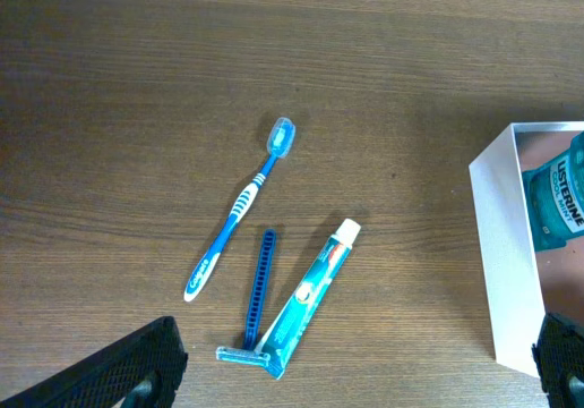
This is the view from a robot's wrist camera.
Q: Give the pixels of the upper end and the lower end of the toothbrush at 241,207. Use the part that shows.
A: 293,122 and 185,300
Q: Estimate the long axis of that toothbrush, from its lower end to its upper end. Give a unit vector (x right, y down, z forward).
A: x=0.48, y=-0.86, z=0.18
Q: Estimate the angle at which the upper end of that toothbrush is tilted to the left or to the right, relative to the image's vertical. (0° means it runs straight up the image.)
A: 31° right
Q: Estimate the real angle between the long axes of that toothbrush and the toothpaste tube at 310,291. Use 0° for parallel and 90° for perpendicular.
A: 6°
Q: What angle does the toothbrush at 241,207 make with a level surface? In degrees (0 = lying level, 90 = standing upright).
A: 1°
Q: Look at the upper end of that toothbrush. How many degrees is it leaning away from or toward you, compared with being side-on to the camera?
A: 7° away
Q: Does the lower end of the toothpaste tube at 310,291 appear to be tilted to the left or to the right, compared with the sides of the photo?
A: Left
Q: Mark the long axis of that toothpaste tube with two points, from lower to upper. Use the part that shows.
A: 262,369 and 354,221
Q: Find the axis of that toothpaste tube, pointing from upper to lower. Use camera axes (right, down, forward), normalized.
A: x=-0.54, y=0.83, z=-0.09
